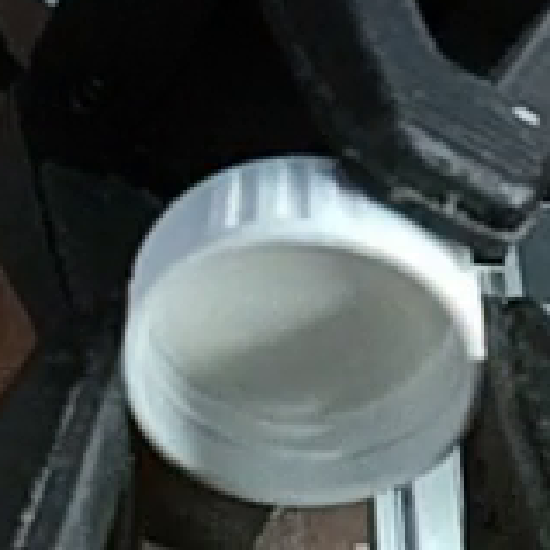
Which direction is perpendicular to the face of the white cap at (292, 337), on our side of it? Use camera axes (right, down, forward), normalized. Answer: (0.02, 0.55, -0.84)
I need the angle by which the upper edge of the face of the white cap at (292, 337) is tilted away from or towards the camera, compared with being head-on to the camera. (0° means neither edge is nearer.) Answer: towards by 36 deg
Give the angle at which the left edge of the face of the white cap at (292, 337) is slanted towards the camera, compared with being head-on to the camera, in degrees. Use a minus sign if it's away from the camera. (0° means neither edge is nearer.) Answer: 2
